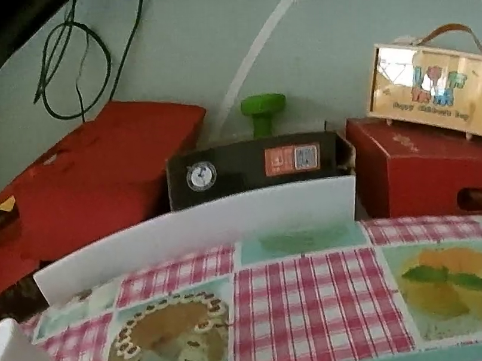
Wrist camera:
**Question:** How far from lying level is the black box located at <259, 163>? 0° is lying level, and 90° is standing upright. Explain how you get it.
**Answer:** Ends: left <167, 187>; right <353, 151>
Axis, right to left (right, down, forward): x=-0.99, y=0.17, z=-0.02
Up: x=-0.20, y=-0.92, z=-0.33
Result: 3 degrees

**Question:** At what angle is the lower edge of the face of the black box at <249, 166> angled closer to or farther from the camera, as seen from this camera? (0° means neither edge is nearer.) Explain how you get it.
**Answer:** Normal (right, down, forward): x=0.02, y=-0.02, z=-1.00
Result: closer by 3 degrees

